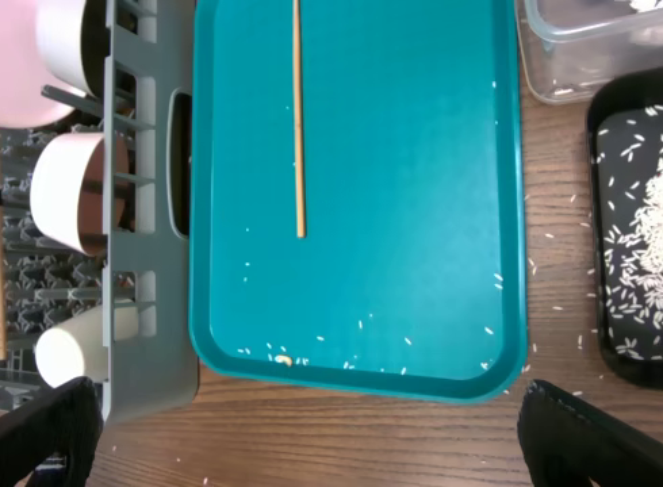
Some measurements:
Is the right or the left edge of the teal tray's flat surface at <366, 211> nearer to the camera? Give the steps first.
Normal (right, down, forward): (-0.41, -0.06, -0.91)
Result: Right

